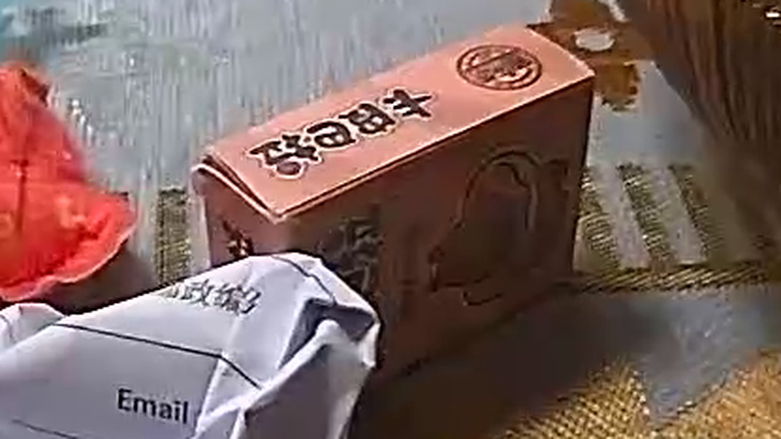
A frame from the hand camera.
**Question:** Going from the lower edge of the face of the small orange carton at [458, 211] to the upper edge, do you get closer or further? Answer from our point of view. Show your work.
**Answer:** Normal (right, down, forward): [0.60, 0.52, -0.60]
Result: closer

